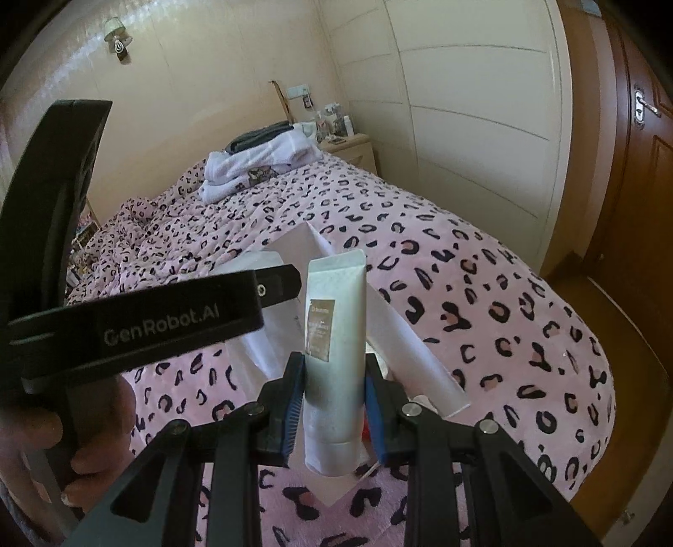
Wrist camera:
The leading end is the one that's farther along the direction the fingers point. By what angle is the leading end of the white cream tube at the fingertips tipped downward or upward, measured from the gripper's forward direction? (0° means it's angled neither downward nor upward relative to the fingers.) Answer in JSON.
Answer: {"direction": "up", "degrees": 73}
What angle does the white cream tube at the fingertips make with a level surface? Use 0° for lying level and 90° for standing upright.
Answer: 36°
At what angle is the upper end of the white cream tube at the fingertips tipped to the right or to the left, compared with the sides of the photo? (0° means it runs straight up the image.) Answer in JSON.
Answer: {"direction": "right", "degrees": 1}
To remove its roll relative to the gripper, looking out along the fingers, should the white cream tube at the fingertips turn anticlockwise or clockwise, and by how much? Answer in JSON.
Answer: {"turn": "anticlockwise", "degrees": 1}
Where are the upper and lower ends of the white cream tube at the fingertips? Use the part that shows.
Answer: column 335, row 248 and column 332, row 476
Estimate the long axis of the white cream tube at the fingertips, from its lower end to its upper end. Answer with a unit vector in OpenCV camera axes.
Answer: [0.01, -1.00, 0.09]
